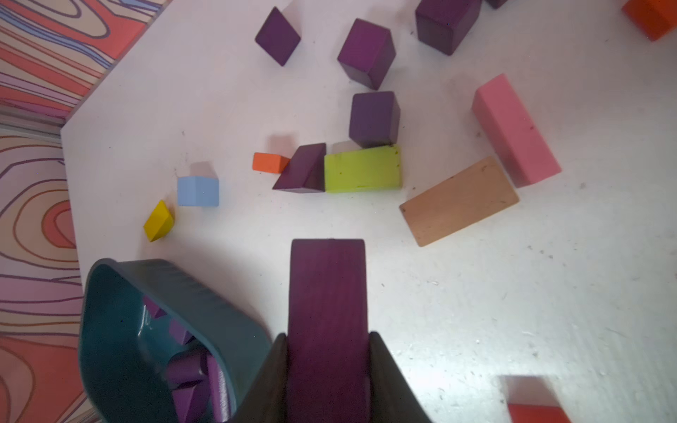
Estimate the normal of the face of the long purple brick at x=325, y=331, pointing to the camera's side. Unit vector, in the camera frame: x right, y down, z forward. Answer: (0.06, -0.25, -0.97)
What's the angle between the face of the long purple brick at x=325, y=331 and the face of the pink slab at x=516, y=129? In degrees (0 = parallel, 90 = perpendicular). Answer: 31 degrees
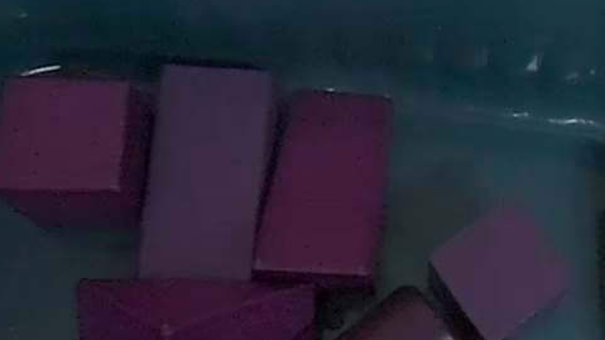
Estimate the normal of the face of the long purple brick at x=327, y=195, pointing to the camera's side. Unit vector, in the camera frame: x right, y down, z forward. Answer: (-0.08, -0.57, -0.82)
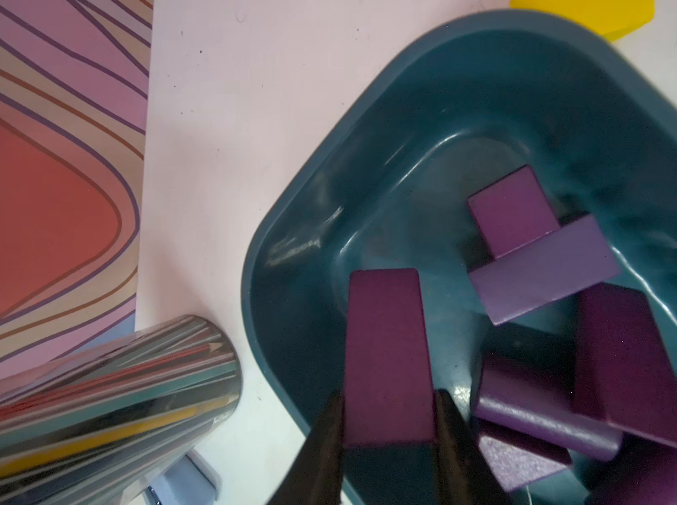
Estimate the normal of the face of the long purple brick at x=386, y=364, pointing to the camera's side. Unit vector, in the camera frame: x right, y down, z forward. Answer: (-0.24, -0.60, -0.77)
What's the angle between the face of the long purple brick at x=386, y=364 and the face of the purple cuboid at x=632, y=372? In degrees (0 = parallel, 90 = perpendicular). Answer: 1 degree
